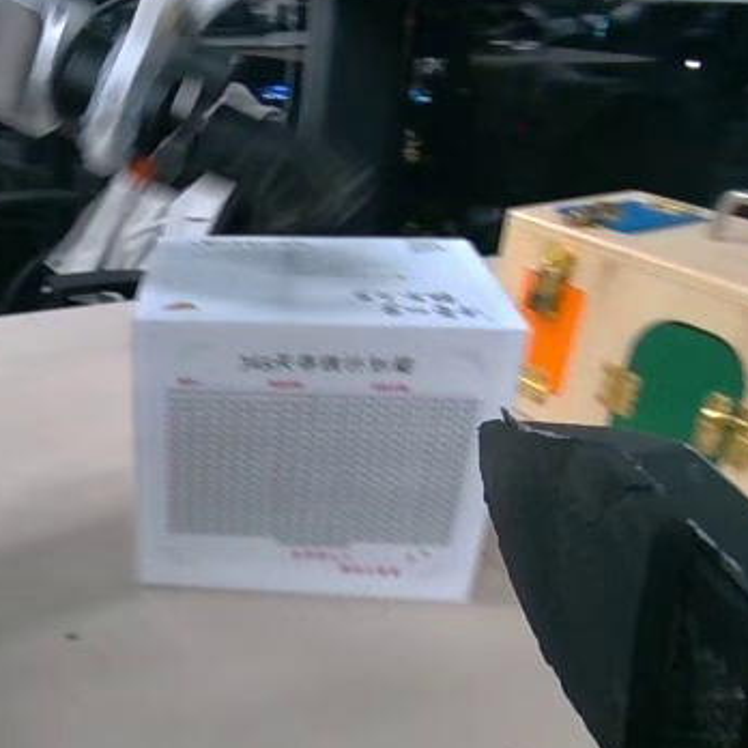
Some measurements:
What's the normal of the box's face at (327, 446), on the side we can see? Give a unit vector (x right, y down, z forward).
(0.01, 0.34, -0.94)

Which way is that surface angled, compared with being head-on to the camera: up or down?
Down.

